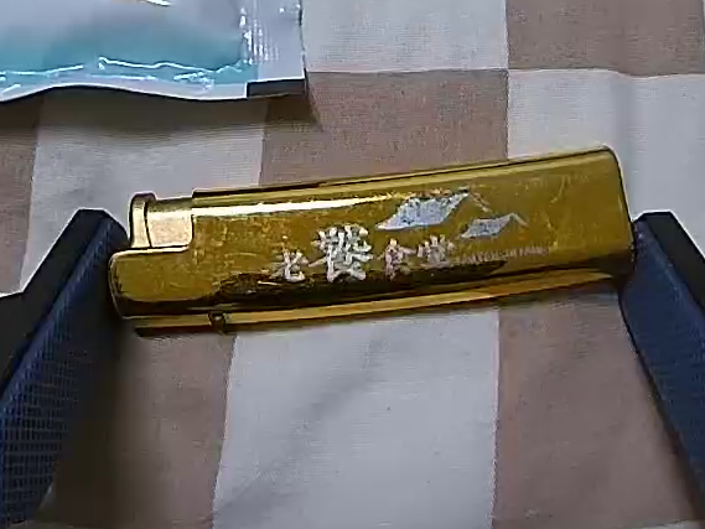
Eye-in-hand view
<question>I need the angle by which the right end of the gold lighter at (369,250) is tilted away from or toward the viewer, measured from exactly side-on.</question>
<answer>0°</answer>
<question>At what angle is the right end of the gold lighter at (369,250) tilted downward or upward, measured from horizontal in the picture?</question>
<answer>upward by 7°</answer>
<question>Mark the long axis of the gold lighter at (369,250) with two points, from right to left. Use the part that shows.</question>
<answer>(627,209) and (109,273)</answer>
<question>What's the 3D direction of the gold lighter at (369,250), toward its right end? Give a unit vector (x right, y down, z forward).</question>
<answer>[0.99, -0.12, -0.02]</answer>
